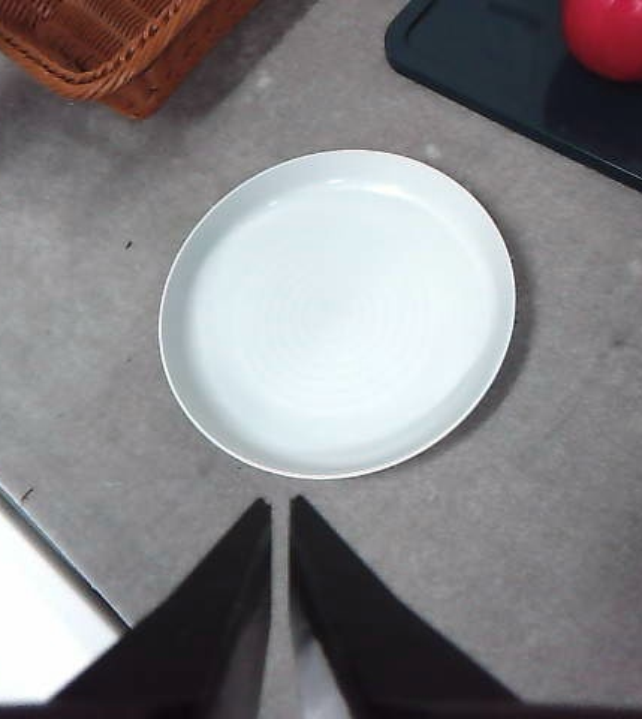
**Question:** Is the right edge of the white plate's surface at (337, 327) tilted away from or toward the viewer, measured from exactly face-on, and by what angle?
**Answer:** 11 degrees toward

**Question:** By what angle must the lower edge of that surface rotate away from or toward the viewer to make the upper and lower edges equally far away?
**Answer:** turn it 23 degrees away from the viewer

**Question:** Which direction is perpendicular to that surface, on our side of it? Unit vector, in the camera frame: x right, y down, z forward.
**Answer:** (-0.19, -0.34, -0.92)

